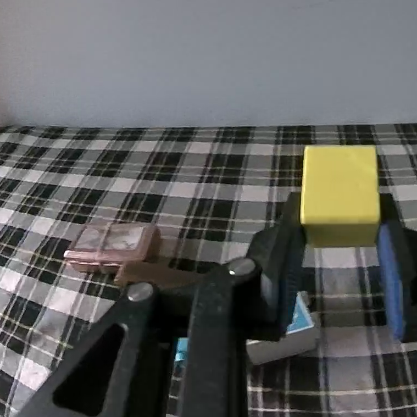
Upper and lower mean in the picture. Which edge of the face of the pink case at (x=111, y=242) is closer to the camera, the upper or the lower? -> Lower.
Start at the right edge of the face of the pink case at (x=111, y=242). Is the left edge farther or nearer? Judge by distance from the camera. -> Farther.
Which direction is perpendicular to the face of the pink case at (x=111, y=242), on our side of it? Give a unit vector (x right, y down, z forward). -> (-0.22, -0.77, -0.61)
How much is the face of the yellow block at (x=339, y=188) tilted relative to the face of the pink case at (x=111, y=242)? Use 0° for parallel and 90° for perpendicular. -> 28 deg.
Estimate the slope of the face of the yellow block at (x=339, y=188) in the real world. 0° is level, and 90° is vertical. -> 25 deg.
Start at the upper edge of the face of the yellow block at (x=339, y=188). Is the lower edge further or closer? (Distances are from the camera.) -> Closer.
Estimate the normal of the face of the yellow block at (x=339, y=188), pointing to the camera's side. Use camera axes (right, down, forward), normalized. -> (-0.35, -0.37, -0.86)
